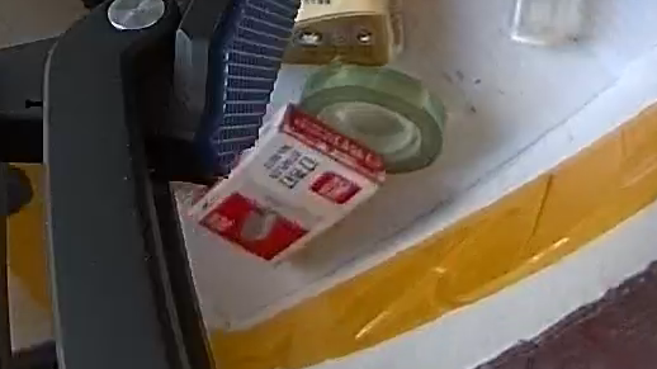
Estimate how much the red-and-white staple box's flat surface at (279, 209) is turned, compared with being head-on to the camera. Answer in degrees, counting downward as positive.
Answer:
49
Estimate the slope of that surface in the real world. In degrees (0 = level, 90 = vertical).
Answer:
23°
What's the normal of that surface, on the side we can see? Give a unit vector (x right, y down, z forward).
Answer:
[-0.12, 0.72, -0.68]
